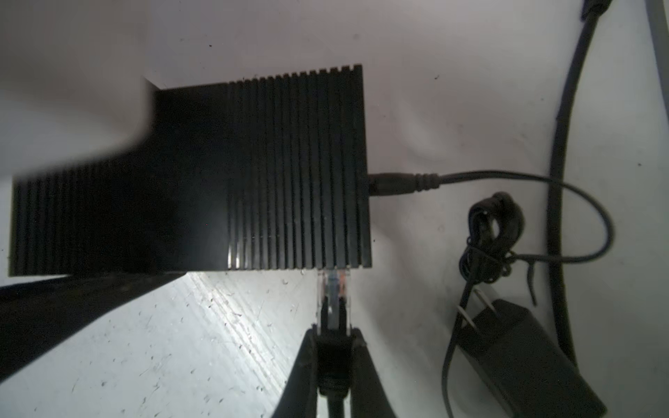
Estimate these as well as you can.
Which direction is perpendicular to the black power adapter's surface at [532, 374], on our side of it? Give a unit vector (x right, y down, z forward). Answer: [-0.05, -0.18, -0.98]
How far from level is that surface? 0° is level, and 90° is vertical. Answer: 3 degrees
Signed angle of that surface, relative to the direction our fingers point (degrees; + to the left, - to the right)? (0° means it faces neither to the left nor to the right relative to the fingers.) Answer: 5
